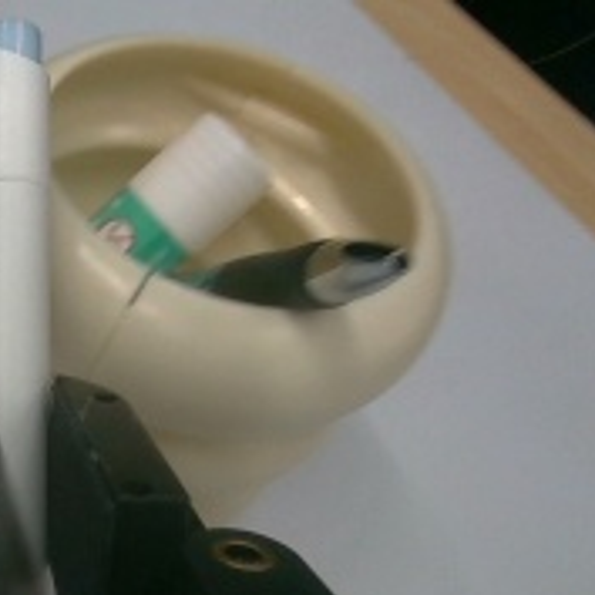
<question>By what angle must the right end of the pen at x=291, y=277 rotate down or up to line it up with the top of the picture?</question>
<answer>Turn it 5 deg down.</answer>
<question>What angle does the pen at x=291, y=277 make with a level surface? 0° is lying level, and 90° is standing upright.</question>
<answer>52 deg.</answer>
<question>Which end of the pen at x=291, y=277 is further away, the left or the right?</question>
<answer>Left.</answer>
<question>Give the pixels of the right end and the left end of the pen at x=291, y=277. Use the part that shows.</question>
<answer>x=408, y=267 and x=186, y=286</answer>
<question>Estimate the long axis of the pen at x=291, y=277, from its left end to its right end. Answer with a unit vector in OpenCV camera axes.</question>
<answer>(0.66, -0.02, -0.75)</answer>
